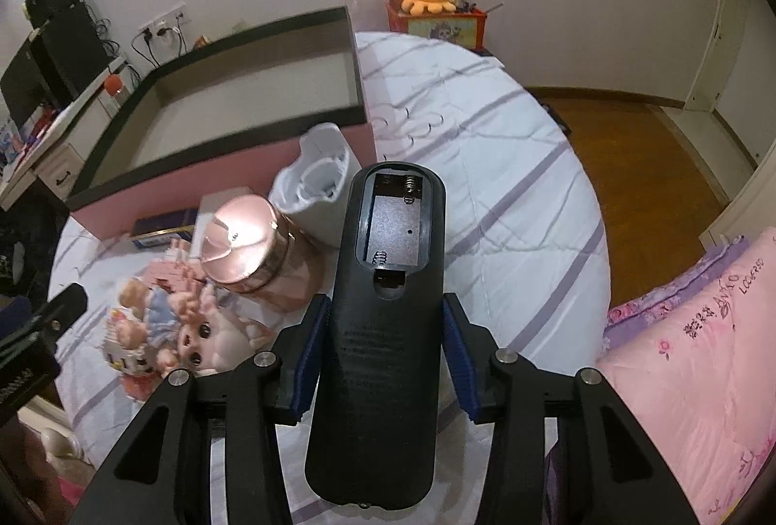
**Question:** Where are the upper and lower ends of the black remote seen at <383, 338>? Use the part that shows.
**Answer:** <402, 162> and <362, 508>

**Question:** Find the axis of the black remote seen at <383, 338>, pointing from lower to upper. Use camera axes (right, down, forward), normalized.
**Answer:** [0.10, -0.90, 0.42]

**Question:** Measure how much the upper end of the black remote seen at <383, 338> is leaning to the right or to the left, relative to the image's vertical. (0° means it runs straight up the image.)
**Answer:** 7 deg right

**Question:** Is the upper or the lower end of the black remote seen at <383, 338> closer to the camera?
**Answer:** Lower

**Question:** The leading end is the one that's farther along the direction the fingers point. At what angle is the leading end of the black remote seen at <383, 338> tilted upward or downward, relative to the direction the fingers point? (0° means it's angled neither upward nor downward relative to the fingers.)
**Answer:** 44 deg up

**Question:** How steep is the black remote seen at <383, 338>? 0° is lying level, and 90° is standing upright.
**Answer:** 1 deg

